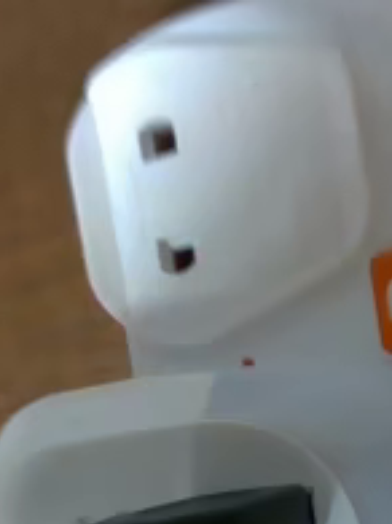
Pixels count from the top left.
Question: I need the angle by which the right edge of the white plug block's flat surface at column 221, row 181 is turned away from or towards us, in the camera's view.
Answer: 22° towards

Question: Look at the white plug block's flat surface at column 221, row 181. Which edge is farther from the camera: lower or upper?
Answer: upper

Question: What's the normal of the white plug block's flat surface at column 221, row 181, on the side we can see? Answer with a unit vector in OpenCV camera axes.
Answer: (-0.39, -0.10, -0.92)

